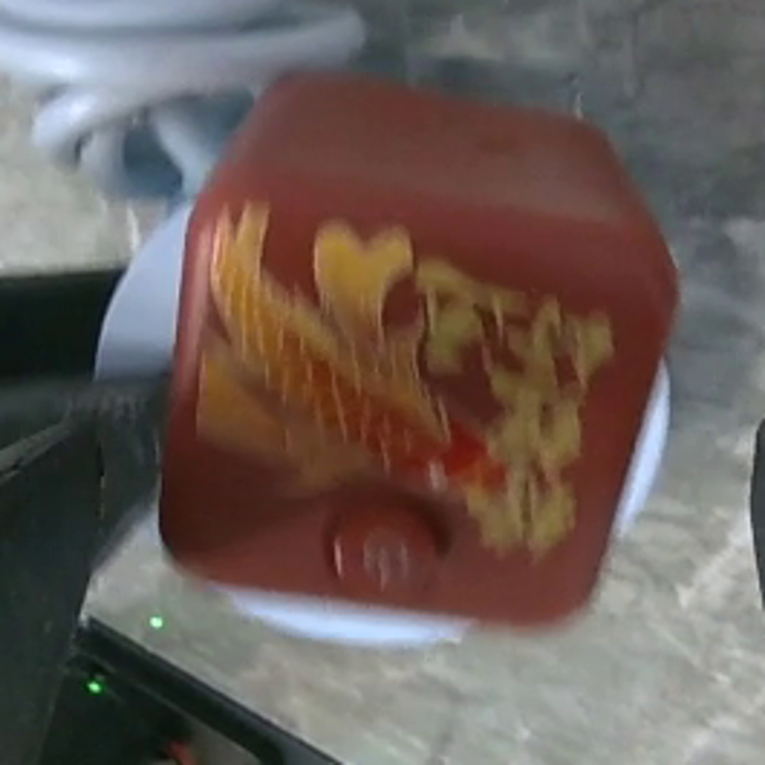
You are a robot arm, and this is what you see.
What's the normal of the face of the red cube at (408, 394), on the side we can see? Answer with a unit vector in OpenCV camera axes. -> (-0.06, 0.41, -0.91)
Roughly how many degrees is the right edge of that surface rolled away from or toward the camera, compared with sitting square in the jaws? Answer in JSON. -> {"direction": "away", "degrees": 1}
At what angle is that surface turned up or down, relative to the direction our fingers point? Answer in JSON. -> {"direction": "up", "degrees": 29}
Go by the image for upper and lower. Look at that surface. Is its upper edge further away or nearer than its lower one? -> nearer
